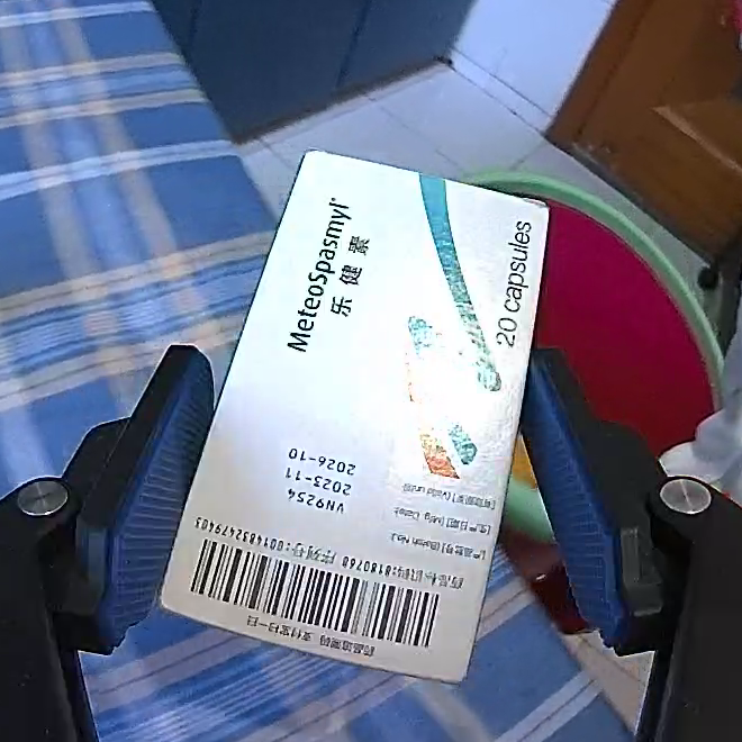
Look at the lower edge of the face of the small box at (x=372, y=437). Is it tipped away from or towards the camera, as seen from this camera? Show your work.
Normal (right, down, forward): (0.05, -0.32, -0.95)
Result: Towards the camera.
